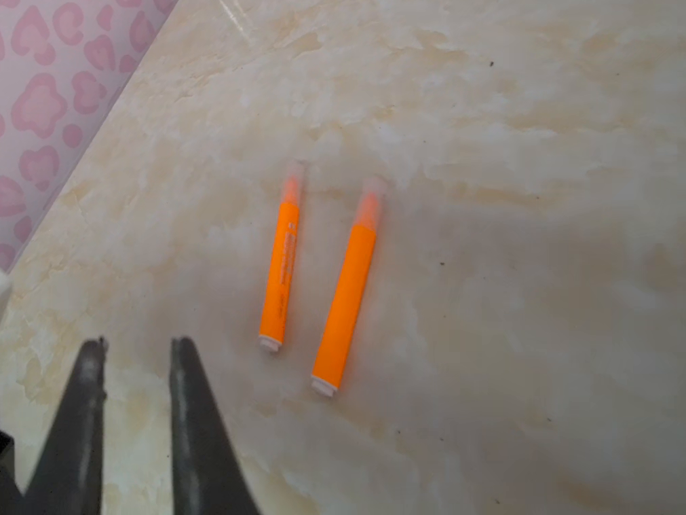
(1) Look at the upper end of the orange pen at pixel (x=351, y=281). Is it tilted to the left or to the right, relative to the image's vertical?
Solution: Right
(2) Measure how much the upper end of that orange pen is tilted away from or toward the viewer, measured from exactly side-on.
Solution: 18 deg away
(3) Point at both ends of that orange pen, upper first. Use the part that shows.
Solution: (x=378, y=176) and (x=322, y=393)
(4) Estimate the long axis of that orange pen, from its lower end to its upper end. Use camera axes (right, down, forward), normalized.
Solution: x=0.29, y=-0.89, z=0.34
